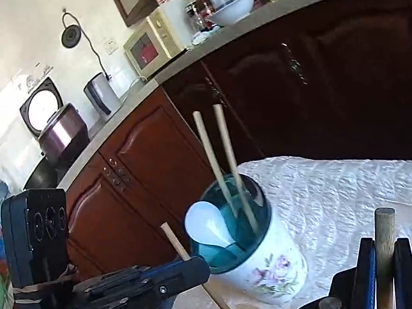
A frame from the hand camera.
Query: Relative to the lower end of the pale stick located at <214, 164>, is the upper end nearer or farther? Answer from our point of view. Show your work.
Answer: Ends: upper <195, 110>; lower <237, 217>
Axis, lower to upper (right, down, forward): x=-0.38, y=-0.92, z=-0.10
Result: Nearer.
